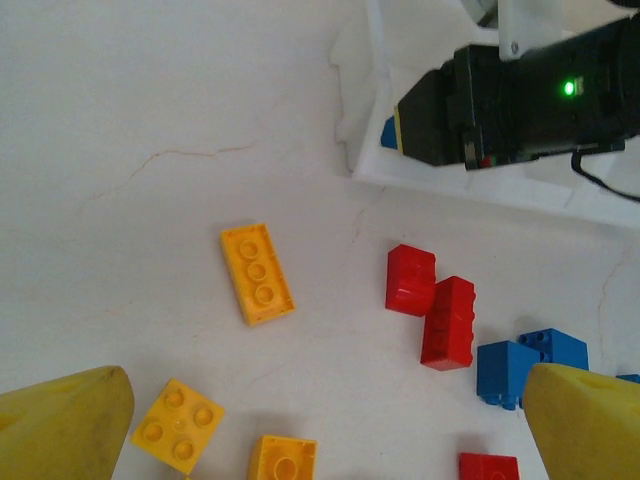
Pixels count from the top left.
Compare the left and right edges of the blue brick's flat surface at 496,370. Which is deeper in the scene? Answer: left
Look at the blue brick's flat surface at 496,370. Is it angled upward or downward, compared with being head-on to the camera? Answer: up
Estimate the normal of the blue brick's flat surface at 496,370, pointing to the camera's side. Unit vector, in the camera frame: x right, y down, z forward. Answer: (-0.90, -0.36, -0.25)
